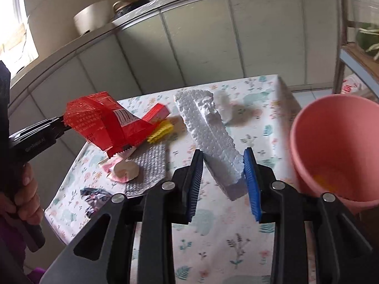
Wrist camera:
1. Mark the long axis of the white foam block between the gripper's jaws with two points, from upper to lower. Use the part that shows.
(189, 85) and (240, 197)
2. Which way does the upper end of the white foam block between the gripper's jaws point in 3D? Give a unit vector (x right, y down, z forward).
(-0.36, -0.89, 0.28)
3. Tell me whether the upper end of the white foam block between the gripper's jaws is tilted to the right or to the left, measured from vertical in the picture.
Left
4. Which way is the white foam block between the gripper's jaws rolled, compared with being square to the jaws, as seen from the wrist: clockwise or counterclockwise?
CCW
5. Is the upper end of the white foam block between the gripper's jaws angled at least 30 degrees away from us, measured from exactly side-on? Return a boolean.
False
